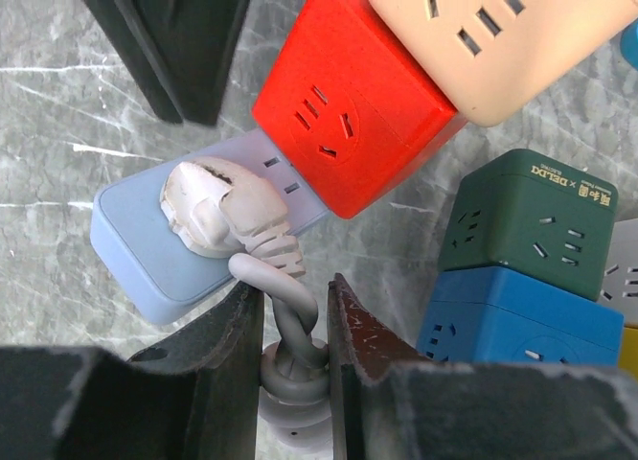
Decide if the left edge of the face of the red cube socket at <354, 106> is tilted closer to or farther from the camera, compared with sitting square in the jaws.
farther
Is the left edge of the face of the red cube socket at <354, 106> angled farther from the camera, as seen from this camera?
yes
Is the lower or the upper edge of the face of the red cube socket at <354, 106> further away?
lower
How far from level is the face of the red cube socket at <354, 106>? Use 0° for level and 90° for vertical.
46°
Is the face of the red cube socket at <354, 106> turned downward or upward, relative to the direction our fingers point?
up
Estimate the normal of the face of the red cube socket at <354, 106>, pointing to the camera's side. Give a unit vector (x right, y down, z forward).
[-0.64, 0.41, -0.65]
